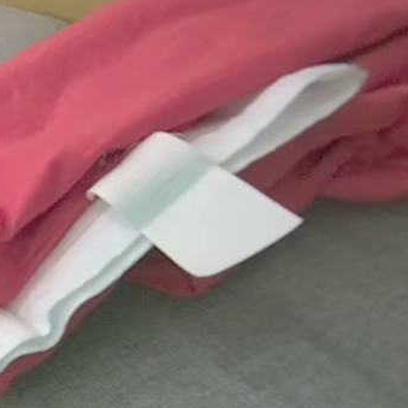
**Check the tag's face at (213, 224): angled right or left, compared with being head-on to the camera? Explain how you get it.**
Normal (right, down, forward): x=-0.43, y=-0.63, z=-0.65
Result: left

